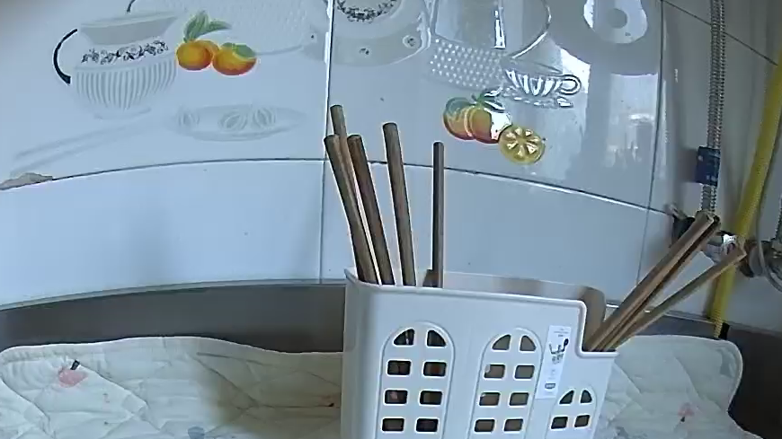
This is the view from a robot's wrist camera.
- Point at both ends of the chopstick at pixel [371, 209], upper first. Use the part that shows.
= [353, 134] and [388, 284]
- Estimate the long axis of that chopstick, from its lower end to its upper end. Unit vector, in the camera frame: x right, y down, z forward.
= x=-0.16, y=-0.84, z=-0.52
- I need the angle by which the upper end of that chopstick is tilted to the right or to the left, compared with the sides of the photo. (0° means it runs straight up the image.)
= 13 deg left
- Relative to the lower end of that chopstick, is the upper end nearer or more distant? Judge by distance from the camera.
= nearer
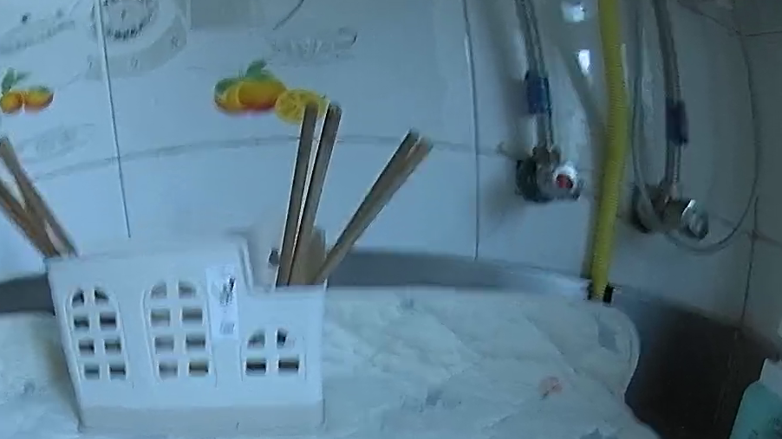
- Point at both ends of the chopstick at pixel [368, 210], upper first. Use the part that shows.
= [422, 138] and [315, 285]
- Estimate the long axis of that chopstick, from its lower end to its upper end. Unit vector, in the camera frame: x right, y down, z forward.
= x=0.55, y=-0.74, z=-0.39
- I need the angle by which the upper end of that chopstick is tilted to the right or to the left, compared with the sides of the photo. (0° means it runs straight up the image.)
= 36 deg right
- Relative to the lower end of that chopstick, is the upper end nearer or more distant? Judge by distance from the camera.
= nearer
